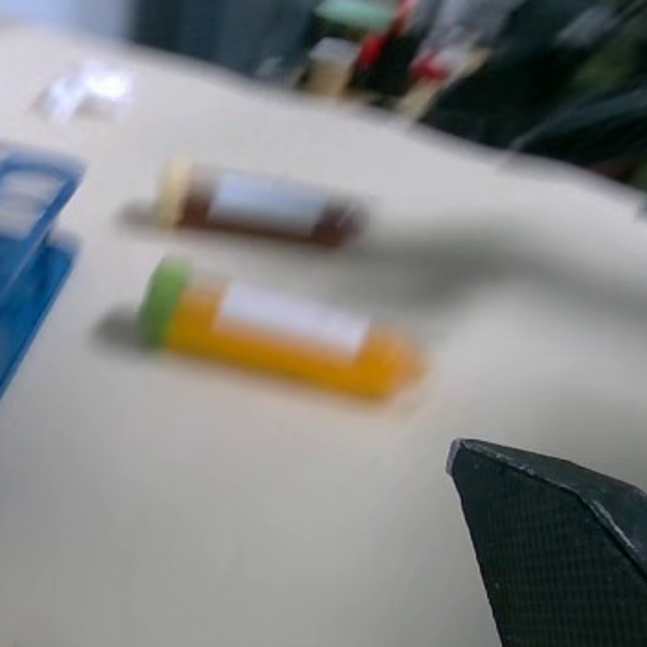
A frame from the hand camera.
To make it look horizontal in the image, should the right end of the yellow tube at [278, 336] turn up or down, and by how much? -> turn it 16 deg up
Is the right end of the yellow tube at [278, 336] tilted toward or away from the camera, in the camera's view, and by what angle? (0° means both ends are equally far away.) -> 4 deg away from the camera
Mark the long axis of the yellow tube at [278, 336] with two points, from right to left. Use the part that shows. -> [420, 376] and [144, 299]
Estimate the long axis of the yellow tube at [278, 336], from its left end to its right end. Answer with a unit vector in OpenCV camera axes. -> (0.95, 0.28, 0.12)
